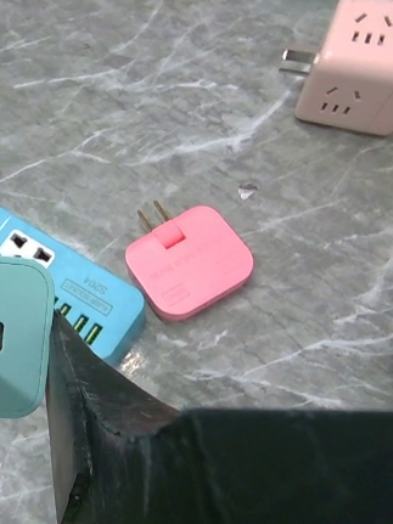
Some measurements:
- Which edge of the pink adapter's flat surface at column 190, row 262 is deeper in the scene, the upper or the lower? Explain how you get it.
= Normal (right, down, forward): (0.09, -0.38, -0.92)
Result: The upper edge
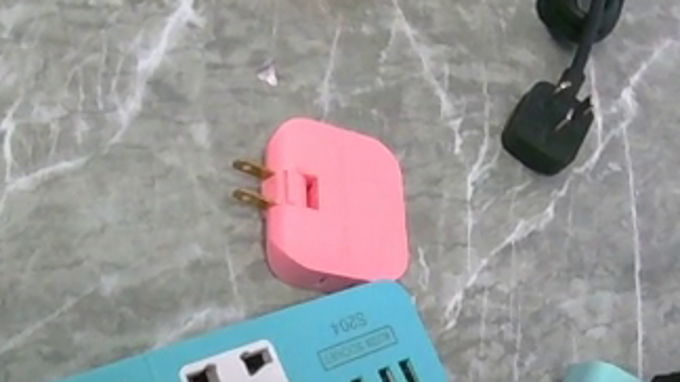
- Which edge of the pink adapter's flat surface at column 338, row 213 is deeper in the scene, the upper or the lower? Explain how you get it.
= Normal (right, down, forward): (0.47, -0.47, -0.75)
Result: The upper edge
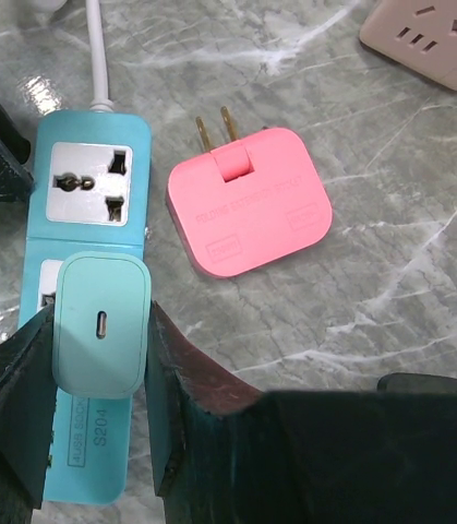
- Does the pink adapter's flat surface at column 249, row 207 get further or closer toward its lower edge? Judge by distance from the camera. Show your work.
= Normal (right, down, forward): (0.22, -0.10, -0.97)
Result: Closer
